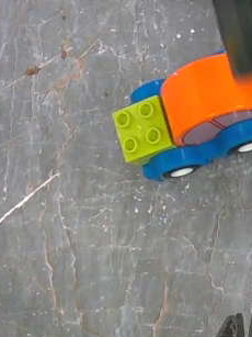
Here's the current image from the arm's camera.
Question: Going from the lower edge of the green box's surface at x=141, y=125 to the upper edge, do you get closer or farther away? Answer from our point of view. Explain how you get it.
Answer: Normal (right, down, forward): (-0.51, -0.11, -0.85)
Result: Farther away

